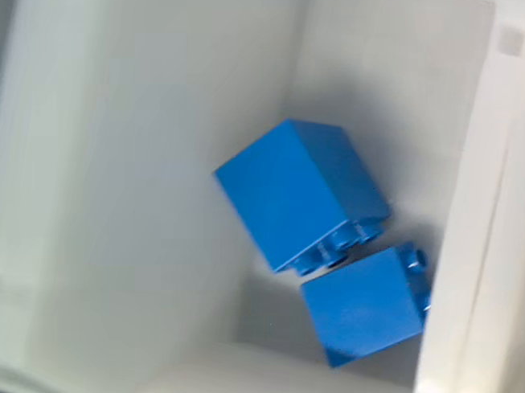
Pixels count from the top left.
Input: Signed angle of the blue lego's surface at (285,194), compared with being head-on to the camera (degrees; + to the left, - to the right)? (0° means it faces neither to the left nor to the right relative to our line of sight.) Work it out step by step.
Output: Normal (right, down, forward): (-0.59, 0.02, -0.81)
Result: 34
